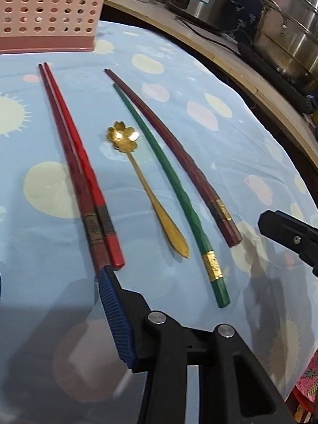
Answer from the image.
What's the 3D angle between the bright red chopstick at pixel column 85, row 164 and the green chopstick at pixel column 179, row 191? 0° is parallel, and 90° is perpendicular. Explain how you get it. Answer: Ends: lower column 120, row 268; upper column 44, row 63
Axis, upper to lower (right, down, forward): x=0.39, y=0.85, z=-0.36
Other ends: upper column 114, row 84; lower column 225, row 307
Other axis, lower to upper: x=-0.38, y=-0.85, z=0.37
Result: 1°
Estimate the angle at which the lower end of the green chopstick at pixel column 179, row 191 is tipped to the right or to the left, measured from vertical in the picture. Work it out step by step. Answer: Ends: lower column 225, row 307; upper column 114, row 84
Result: 26° right
